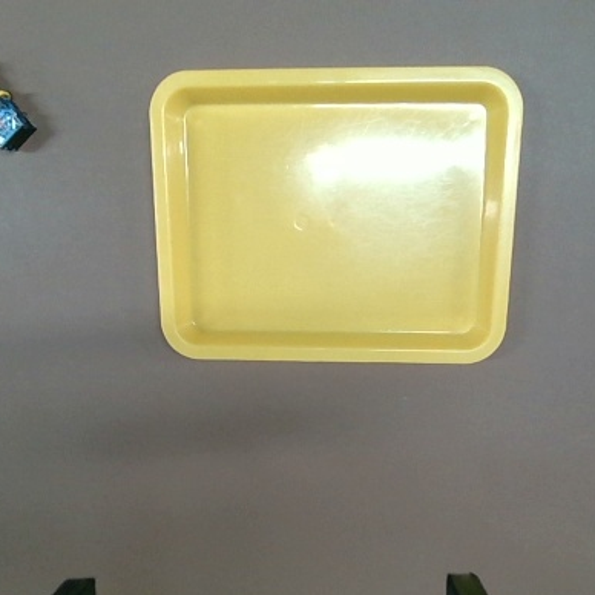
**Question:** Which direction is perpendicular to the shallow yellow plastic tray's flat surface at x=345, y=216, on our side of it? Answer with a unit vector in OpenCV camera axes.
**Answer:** [-0.10, 0.12, -0.99]

